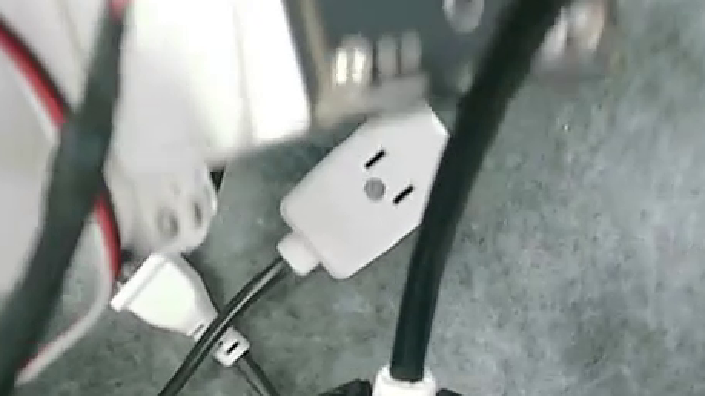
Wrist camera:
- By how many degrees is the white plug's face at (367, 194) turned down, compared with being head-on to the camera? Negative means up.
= -1
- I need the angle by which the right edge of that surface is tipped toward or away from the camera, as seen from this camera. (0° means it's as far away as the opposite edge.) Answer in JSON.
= {"direction": "toward", "degrees": 4}
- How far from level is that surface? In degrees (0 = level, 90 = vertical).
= 3°
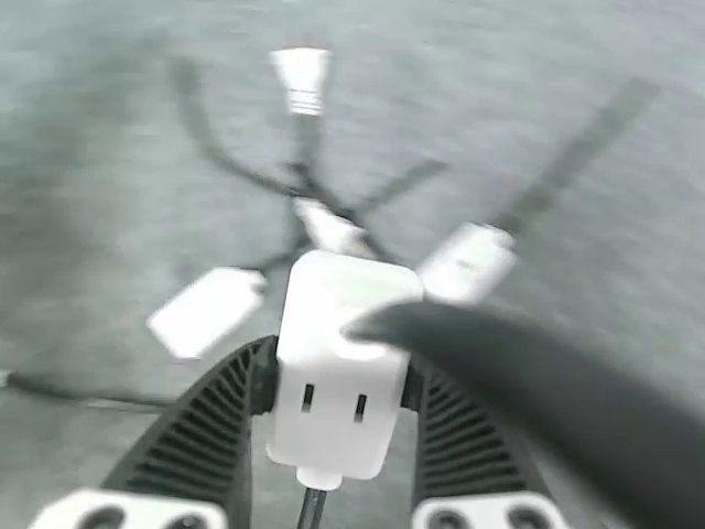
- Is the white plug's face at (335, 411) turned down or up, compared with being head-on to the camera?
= Down
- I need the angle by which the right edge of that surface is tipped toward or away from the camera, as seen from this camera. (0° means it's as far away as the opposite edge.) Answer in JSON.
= {"direction": "toward", "degrees": 6}
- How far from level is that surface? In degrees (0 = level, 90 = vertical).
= 23°
